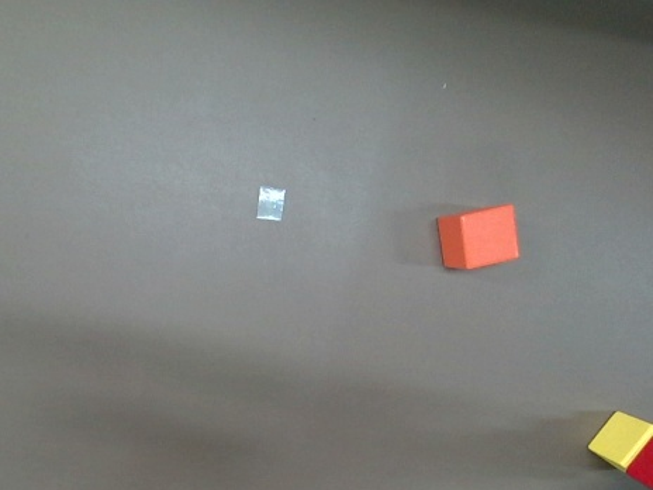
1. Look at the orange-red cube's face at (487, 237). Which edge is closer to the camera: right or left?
The left edge
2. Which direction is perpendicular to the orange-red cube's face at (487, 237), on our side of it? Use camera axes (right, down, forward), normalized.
[0.21, 0.00, -0.98]
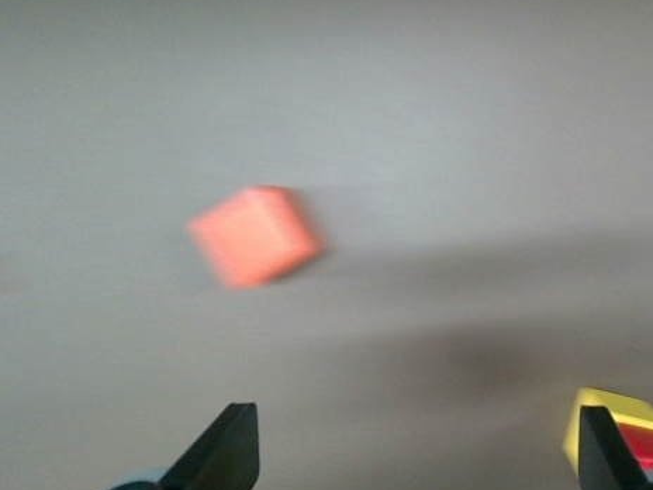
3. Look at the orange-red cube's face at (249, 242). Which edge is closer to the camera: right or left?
The right edge
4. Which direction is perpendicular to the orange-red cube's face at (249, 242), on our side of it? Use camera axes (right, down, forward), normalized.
[-0.19, 0.08, -0.98]
